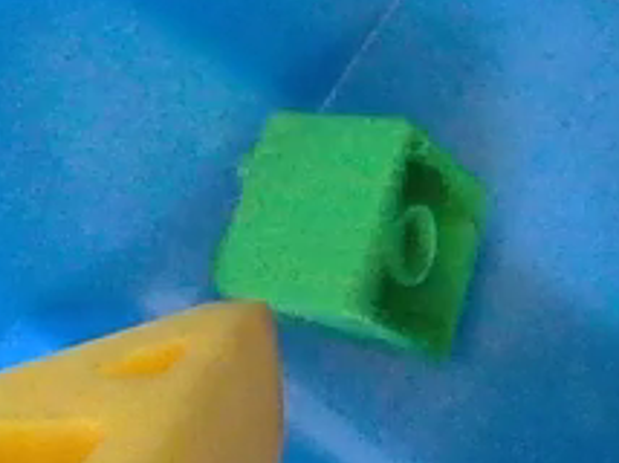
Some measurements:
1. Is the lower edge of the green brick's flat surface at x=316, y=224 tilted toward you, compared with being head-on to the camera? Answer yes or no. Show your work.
Normal (right, down, forward): (-0.45, -0.24, -0.86)
Result: yes
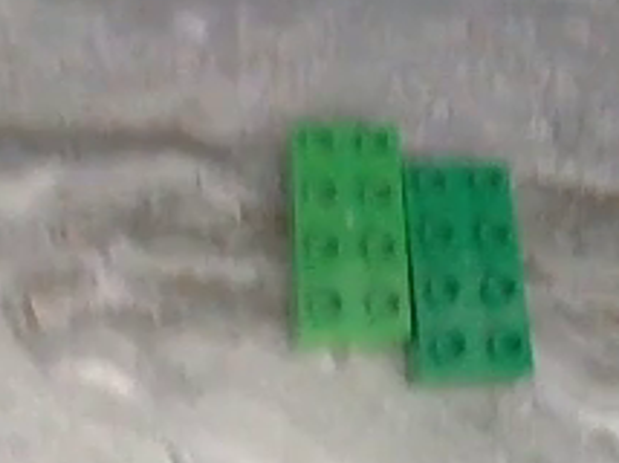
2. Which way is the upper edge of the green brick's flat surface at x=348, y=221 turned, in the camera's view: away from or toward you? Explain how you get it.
Normal (right, down, forward): (0.16, -0.30, -0.94)
Result: away from me
